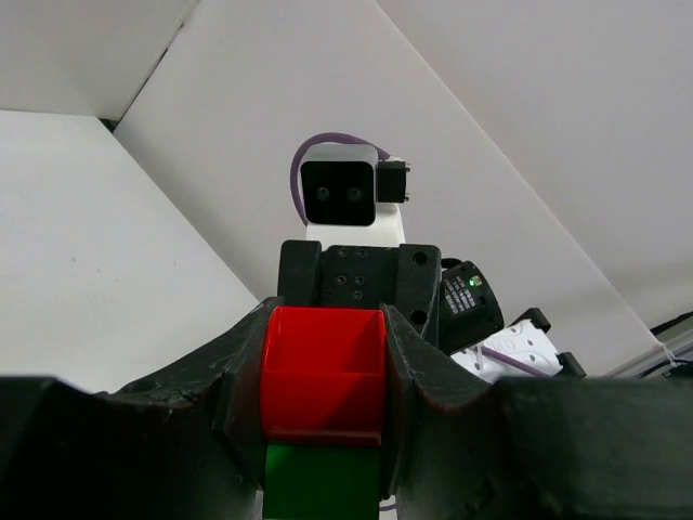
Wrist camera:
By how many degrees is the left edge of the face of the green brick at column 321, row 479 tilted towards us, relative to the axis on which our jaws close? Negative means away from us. 1
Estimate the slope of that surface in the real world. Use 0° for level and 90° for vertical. 58°.
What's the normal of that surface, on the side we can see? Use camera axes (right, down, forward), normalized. [0.02, -0.29, -0.96]
